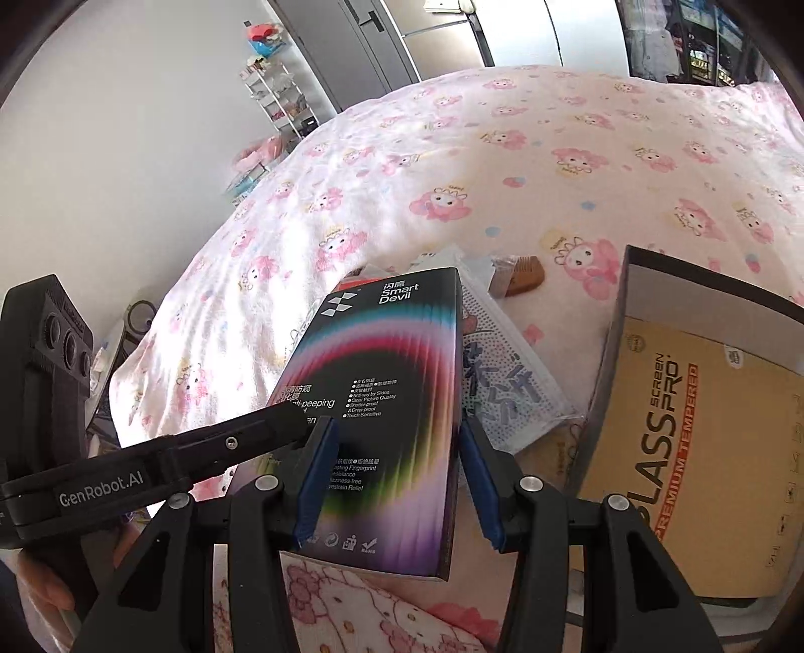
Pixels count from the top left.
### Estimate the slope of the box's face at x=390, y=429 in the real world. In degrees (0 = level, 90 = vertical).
17°.

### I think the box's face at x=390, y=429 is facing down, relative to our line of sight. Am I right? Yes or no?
No.

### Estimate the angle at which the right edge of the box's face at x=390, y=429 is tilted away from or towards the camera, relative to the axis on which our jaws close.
Towards by 19°.

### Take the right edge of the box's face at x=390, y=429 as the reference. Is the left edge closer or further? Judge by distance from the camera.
Further.

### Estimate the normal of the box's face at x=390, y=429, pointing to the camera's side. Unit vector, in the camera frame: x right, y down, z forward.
[-0.32, -0.74, -0.59]

